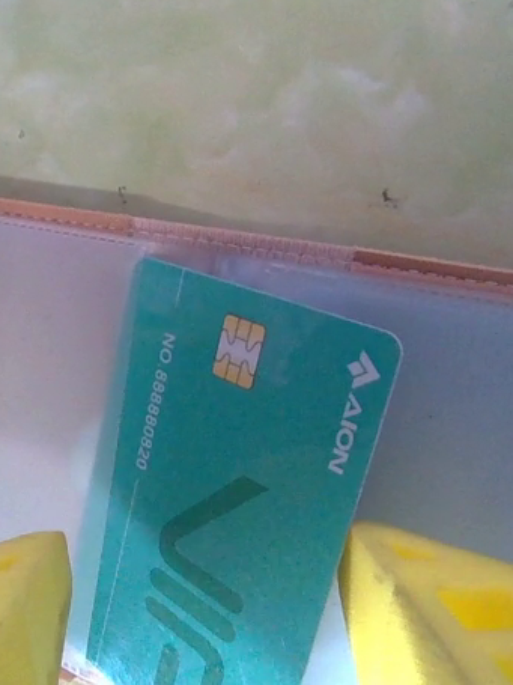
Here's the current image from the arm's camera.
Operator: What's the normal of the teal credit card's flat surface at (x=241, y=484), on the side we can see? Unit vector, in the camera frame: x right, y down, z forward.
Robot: [-0.37, 0.09, -0.93]
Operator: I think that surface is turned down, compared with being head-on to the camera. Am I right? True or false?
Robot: True.
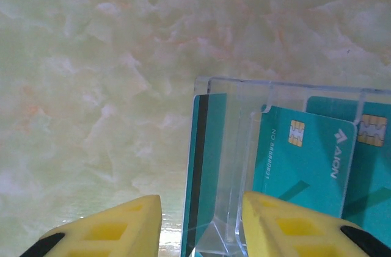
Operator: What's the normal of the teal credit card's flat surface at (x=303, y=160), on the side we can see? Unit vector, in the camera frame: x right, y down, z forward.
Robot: [-0.93, -0.03, -0.36]
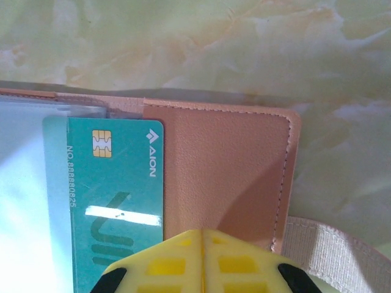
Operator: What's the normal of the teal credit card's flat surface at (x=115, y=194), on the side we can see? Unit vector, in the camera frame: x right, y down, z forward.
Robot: [-0.16, 0.16, -0.97]
